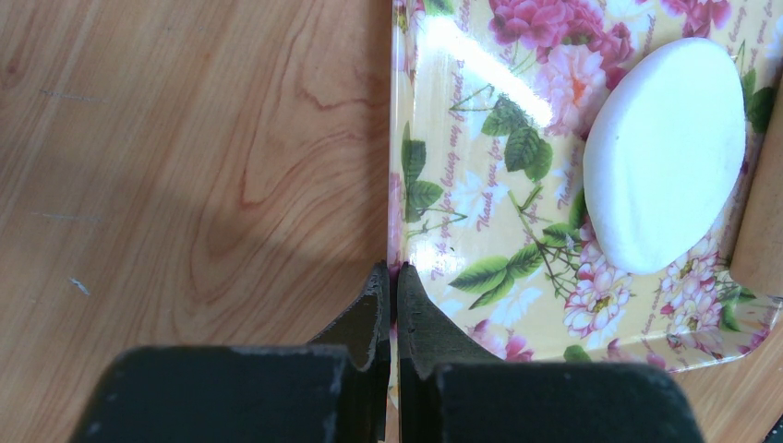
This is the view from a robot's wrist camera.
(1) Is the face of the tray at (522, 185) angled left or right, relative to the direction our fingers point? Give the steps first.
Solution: Normal (right, down, forward): (0.26, 0.30, -0.92)
Fingers: (0.02, -0.77, 0.64)
Result: Right.
